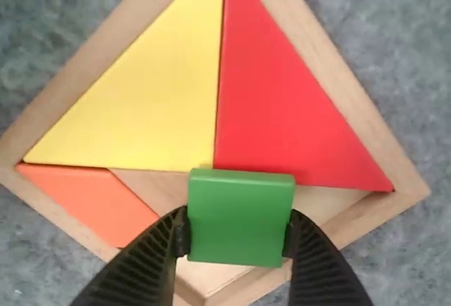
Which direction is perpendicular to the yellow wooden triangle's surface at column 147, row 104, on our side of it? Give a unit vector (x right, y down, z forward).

x=0.01, y=0.40, z=-0.92

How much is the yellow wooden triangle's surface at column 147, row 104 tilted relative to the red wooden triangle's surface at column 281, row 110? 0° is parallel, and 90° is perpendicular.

3 deg.

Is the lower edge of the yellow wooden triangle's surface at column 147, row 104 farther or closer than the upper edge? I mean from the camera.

Farther.

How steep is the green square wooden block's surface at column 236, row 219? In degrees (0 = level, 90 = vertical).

3 deg.

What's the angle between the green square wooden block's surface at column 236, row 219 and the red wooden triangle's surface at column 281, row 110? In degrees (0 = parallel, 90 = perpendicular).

3 deg.

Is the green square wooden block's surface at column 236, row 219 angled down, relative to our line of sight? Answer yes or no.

Yes.

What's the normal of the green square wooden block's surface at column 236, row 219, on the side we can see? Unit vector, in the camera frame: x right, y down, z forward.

x=-0.03, y=0.36, z=-0.93

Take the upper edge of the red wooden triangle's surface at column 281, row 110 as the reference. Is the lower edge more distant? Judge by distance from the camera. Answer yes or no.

Yes.

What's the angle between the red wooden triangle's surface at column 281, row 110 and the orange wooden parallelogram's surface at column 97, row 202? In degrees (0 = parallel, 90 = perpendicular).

5 deg.

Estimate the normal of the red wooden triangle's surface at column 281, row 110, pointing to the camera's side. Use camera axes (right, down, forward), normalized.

x=-0.04, y=0.41, z=-0.91

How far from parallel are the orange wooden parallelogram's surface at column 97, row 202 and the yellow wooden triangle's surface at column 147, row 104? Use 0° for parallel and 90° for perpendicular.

2 deg.

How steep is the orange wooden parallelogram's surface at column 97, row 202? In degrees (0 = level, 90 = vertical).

1 deg.

